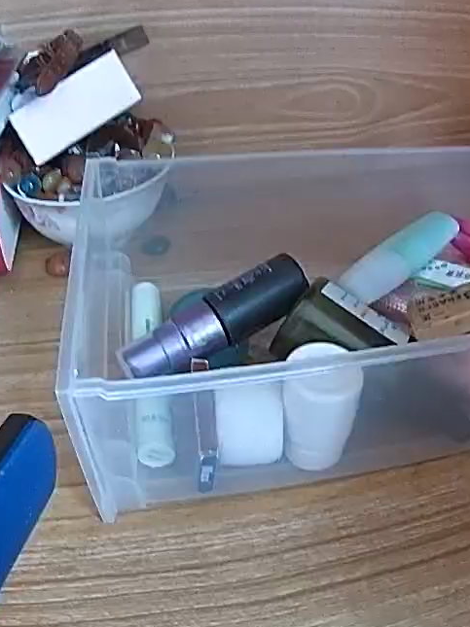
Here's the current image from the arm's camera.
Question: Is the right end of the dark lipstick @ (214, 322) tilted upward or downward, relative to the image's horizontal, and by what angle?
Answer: Up by 29 degrees.

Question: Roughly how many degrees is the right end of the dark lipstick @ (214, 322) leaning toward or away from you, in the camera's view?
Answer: Away by 6 degrees.

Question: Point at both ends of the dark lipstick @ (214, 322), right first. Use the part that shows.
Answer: (304, 272) and (124, 371)

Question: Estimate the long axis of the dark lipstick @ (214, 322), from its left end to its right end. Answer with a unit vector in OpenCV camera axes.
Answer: x=0.87, y=-0.48, z=0.14

